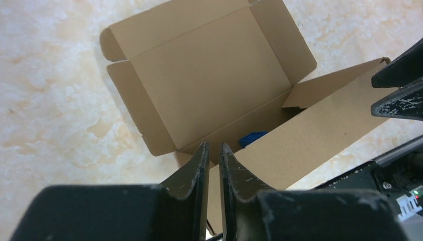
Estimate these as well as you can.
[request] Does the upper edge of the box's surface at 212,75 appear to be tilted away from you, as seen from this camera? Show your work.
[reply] Normal (right, down, forward): x=0.15, y=-0.09, z=-0.99
Result: yes
